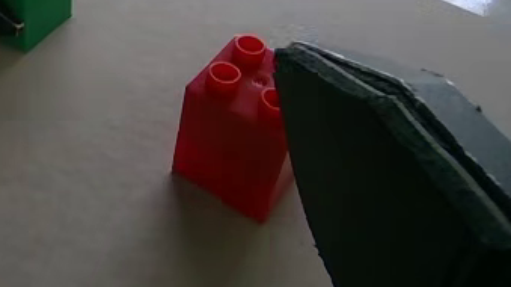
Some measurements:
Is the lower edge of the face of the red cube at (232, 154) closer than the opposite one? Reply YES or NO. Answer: NO
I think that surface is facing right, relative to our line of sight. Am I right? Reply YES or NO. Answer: NO
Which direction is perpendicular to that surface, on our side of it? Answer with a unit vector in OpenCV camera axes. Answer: [-0.41, 0.59, -0.70]
